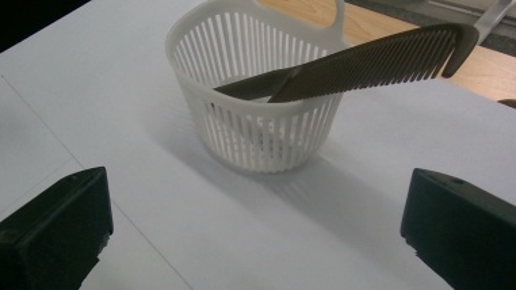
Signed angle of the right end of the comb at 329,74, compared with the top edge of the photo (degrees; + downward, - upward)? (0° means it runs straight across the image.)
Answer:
-12
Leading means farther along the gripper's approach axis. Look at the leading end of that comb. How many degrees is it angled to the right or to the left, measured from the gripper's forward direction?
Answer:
34 deg left
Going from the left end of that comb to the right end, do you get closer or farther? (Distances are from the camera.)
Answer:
closer
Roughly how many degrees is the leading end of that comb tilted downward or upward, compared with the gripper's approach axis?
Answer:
13 deg down
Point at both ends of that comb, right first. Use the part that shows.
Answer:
477,43 and 217,97
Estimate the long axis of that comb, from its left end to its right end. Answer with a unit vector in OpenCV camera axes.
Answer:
x=0.64, y=0.02, z=-0.77
